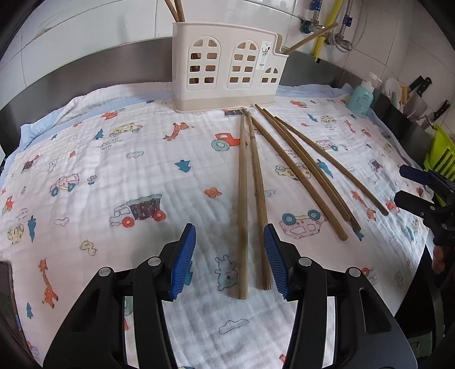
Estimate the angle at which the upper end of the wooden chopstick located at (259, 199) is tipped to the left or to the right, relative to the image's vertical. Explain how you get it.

Ends: upper (248, 108); lower (266, 290)
Result: 6 degrees to the left

